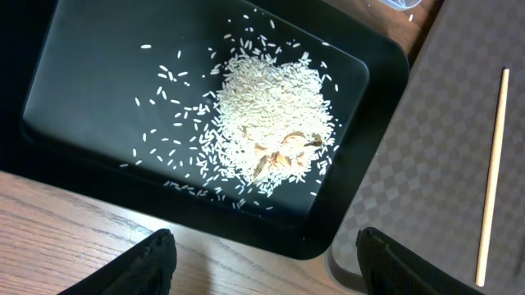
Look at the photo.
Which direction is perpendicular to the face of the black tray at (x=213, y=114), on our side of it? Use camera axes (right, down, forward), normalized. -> (0.16, 0.19, -0.97)
